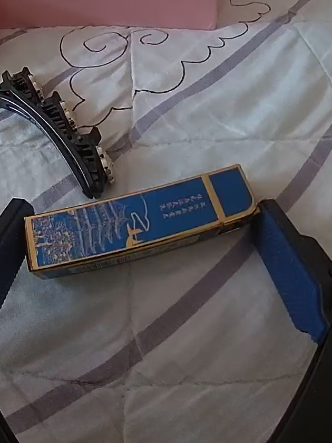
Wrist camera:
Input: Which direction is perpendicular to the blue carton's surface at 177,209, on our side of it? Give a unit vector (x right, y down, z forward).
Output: x=0.09, y=-0.33, z=-0.94
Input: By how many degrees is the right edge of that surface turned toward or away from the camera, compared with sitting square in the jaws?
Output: 1 deg away
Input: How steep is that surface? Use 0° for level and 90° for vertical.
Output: 7 deg
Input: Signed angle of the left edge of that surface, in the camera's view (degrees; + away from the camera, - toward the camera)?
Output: -7
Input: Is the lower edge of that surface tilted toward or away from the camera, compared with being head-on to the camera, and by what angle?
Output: 22 deg toward
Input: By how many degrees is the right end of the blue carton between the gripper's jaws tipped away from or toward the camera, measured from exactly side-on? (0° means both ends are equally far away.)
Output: 5 deg away
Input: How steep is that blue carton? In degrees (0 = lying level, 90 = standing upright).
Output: 2 deg
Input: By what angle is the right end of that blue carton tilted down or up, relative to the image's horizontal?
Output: 16 deg up
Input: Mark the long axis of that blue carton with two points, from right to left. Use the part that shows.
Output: 251,188 and 25,253
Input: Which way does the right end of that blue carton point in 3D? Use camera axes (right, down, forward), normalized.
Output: x=0.94, y=-0.29, z=0.16
